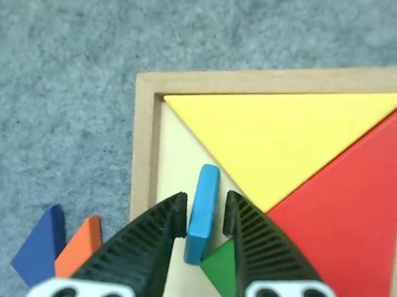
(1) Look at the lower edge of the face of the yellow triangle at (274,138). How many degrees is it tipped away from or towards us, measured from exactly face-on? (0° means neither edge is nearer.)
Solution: towards us by 1°
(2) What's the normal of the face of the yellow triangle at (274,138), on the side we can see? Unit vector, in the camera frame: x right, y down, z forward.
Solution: [-0.35, 0.01, -0.94]
